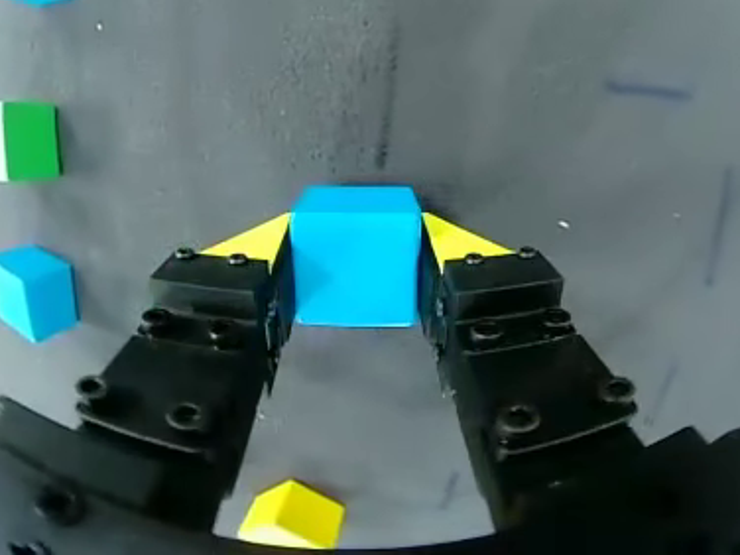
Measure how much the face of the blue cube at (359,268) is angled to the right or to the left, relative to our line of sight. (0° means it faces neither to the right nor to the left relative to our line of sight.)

left by 2 degrees

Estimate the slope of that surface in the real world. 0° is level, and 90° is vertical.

6 degrees

